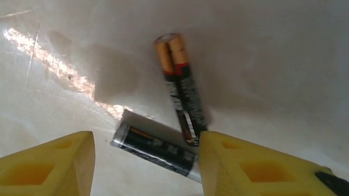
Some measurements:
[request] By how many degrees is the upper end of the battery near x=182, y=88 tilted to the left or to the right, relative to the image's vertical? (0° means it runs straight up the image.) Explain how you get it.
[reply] Ends: upper x=165, y=34; lower x=199, y=145
Result: 17 deg to the left
